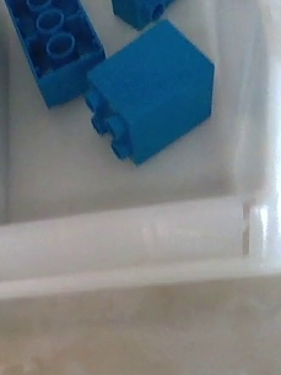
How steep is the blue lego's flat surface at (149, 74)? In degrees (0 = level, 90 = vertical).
0 deg

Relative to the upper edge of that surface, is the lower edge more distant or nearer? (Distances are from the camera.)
nearer

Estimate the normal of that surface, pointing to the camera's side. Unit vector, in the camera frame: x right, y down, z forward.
[-0.10, -0.46, -0.88]

